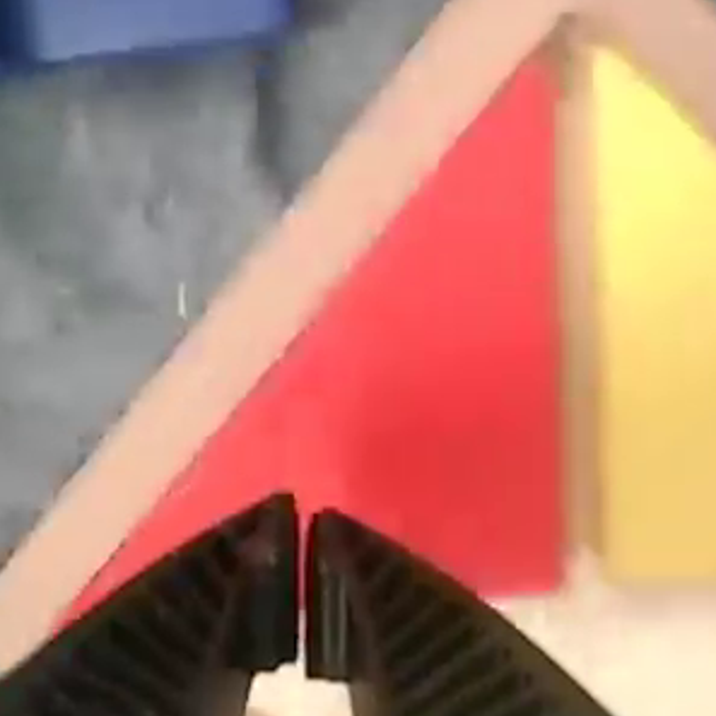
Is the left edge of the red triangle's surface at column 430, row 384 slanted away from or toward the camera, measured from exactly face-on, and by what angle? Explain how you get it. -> Normal (right, down, forward): [0.01, 0.27, -0.96]
Result: Toward the camera by 4 deg.
